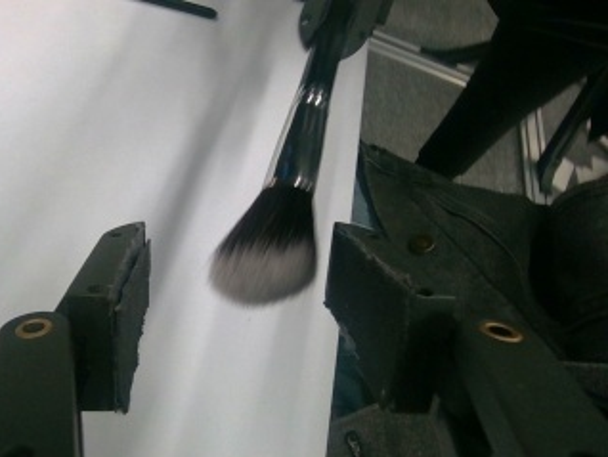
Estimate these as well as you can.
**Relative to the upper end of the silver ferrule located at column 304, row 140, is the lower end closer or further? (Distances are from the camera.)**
closer

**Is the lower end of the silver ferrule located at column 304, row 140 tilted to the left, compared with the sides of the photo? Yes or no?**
yes

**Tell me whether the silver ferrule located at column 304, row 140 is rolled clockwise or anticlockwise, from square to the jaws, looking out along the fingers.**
clockwise

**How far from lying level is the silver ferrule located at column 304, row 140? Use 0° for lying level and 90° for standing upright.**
1°

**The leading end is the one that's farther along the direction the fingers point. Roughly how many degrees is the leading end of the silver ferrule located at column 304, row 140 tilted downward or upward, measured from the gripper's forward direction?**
47° upward

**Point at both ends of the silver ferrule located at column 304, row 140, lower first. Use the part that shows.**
column 291, row 192 and column 317, row 85

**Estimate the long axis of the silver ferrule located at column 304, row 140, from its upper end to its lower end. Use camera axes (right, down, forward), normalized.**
[-0.19, 0.87, -0.46]

